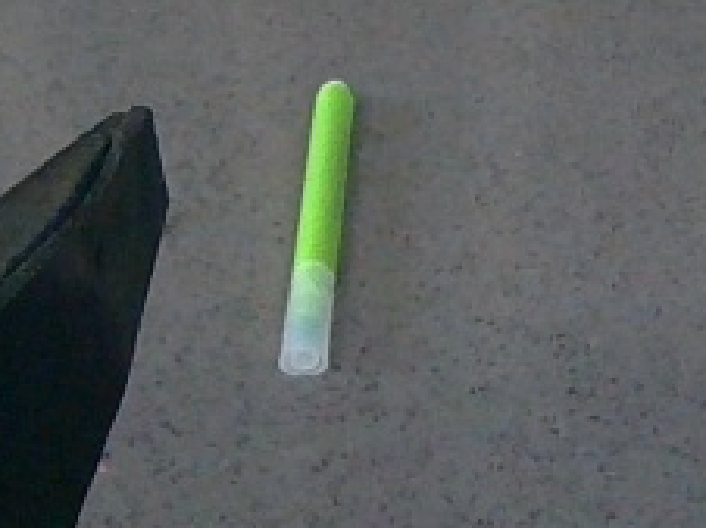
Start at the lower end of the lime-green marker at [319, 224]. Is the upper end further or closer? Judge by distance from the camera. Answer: Further.
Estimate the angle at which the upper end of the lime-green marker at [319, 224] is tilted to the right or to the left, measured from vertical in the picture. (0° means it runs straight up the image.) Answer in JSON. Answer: {"direction": "right", "degrees": 6}
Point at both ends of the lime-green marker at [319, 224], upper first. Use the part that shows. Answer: [335, 82] and [303, 374]
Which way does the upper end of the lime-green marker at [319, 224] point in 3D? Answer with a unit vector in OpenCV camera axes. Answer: (0.05, -0.76, 0.65)
